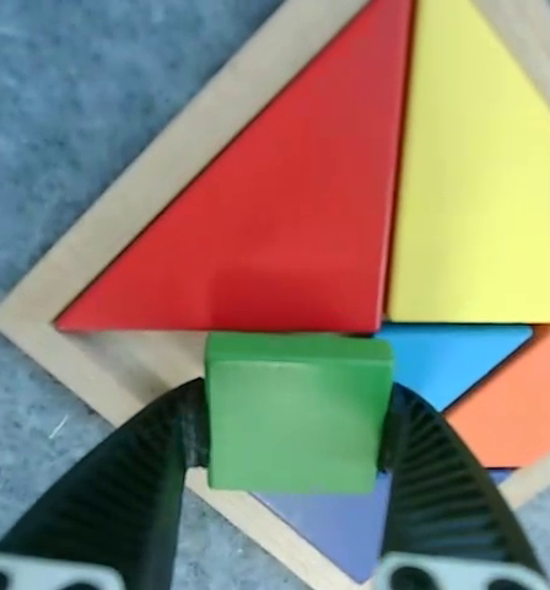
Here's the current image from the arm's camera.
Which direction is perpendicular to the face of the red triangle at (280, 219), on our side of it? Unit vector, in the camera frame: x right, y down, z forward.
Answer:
x=0.03, y=0.37, z=-0.93
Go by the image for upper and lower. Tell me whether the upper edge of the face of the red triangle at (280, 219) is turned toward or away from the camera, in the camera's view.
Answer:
Toward.
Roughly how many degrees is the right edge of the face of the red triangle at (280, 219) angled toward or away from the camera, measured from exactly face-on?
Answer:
2 degrees away.
